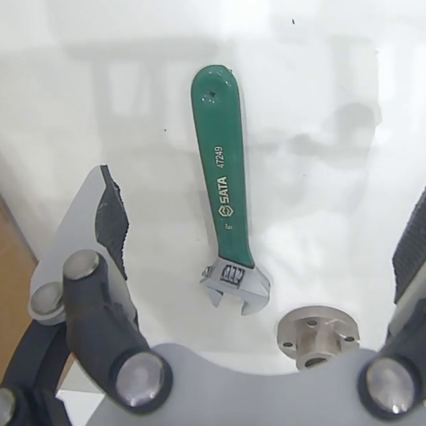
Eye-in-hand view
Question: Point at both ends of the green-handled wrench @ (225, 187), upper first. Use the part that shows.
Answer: (212, 65) and (238, 316)

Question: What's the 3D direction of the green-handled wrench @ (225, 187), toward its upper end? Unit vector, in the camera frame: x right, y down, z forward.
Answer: [-0.11, -0.77, -0.63]

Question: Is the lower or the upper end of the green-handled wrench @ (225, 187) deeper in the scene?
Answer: the lower end

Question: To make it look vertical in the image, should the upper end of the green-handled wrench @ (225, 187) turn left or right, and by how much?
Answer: turn it 6° right

